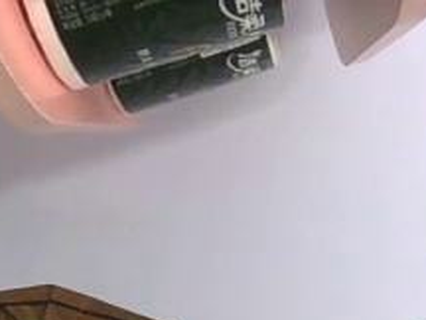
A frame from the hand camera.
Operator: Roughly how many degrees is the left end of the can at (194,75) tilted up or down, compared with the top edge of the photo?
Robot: Down by 16 degrees
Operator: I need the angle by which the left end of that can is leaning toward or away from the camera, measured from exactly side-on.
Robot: Away by 4 degrees
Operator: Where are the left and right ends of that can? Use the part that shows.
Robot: (113,99) and (277,51)
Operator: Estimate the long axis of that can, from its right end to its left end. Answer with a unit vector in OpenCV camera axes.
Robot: (-0.97, 0.24, 0.08)
